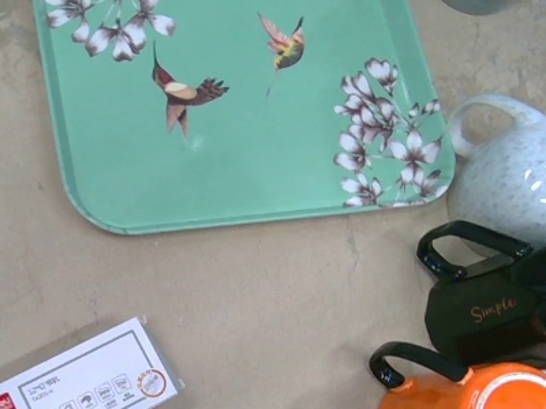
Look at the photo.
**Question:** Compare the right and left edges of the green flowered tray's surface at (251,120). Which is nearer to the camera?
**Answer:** The left edge.

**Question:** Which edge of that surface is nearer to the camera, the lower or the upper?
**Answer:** The lower edge.

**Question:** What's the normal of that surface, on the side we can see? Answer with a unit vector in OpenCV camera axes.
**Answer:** [0.38, -0.40, -0.83]

